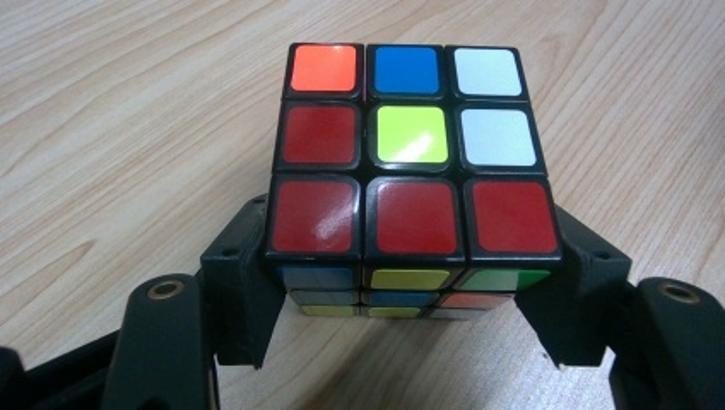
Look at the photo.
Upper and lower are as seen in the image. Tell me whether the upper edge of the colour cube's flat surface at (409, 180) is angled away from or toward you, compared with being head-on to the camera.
away
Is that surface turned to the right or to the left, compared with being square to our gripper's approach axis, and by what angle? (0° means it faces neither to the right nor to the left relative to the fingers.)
1° left
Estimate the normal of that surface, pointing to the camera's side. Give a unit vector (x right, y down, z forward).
[-0.01, -0.41, -0.91]
